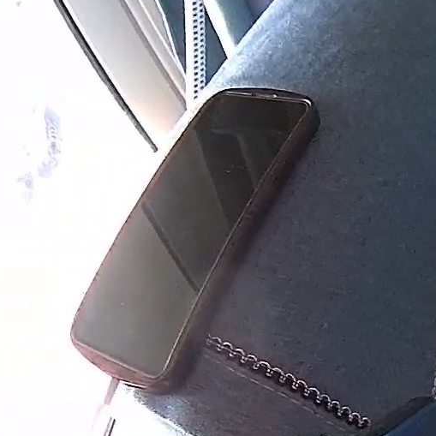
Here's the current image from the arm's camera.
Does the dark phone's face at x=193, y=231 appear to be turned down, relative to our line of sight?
no
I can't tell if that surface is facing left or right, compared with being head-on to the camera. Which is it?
left
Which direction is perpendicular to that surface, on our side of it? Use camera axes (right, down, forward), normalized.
[-0.41, -0.60, -0.69]
